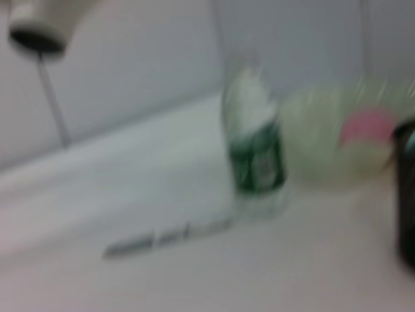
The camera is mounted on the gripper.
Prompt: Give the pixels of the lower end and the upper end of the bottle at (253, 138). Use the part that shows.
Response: (266, 217) and (240, 60)

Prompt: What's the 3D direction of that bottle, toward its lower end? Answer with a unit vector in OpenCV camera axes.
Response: x=0.19, y=0.92, z=0.35

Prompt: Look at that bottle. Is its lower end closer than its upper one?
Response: No

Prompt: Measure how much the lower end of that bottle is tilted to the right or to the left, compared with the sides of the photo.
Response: To the right by 9°

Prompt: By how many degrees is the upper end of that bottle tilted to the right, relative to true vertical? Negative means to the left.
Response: 1

